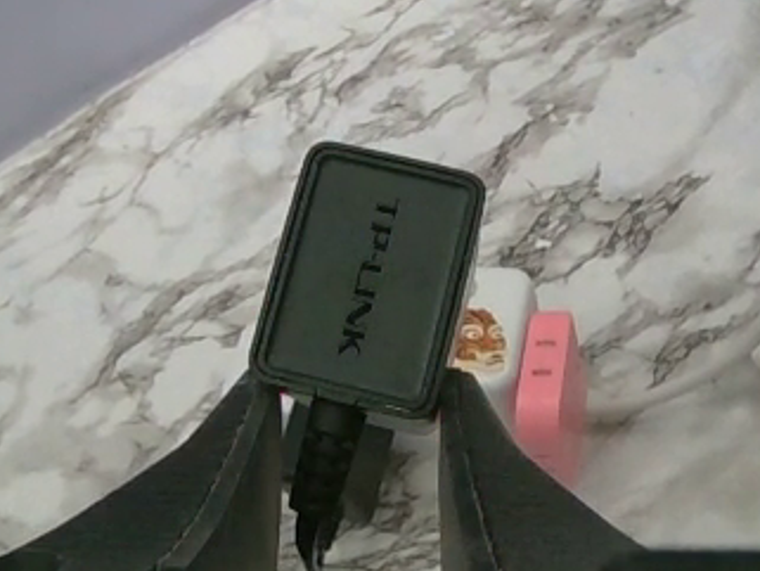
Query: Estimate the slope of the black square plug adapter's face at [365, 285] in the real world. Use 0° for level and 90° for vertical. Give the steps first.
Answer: Normal (right, down, forward): (-0.04, -0.27, -0.96)
Up: (-0.30, -0.53, -0.80)
Result: 23 deg
